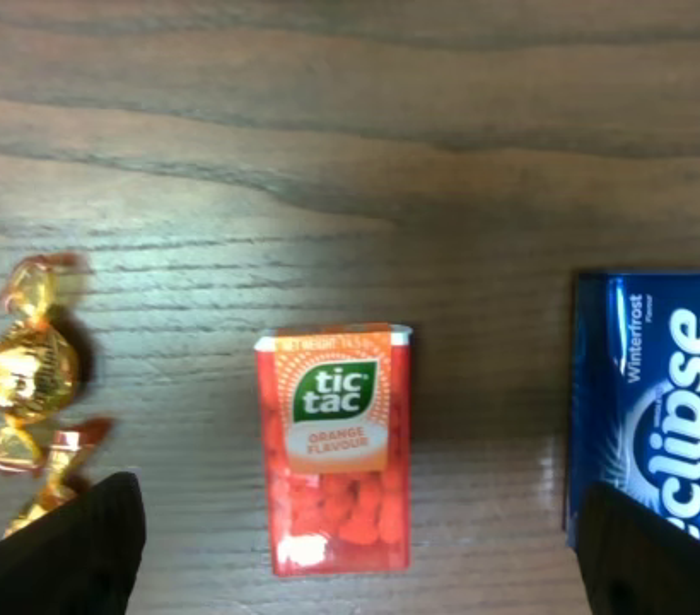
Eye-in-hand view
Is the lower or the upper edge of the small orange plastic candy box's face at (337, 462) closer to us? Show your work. Normal (right, down, forward): [0.09, 0.12, -0.99]
Result: upper
